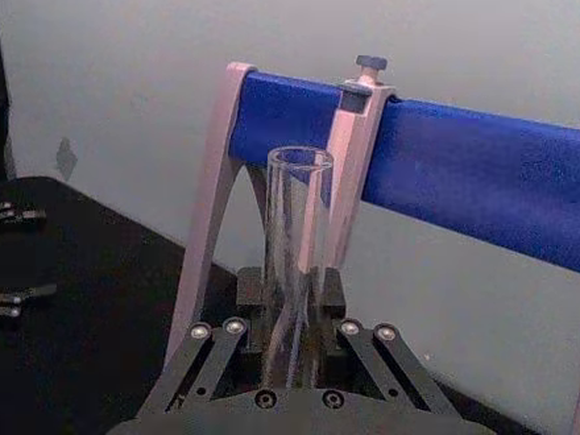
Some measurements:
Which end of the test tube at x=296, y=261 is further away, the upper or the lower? Lower.
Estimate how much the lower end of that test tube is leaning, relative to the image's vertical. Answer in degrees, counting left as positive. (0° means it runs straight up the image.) 3
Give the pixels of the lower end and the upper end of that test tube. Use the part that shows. x=289, y=388 and x=303, y=146
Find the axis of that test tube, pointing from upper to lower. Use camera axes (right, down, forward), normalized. [-0.05, 0.92, 0.39]
